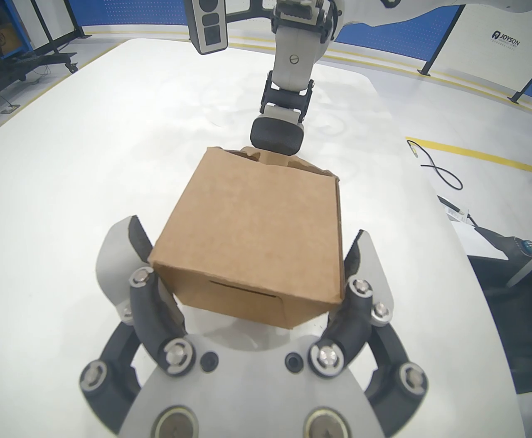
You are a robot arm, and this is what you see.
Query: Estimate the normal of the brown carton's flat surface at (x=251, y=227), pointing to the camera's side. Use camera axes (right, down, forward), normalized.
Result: [0.13, -0.59, -0.80]
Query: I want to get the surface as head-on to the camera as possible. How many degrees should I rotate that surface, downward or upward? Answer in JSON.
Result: {"turn": "down", "degrees": 34}
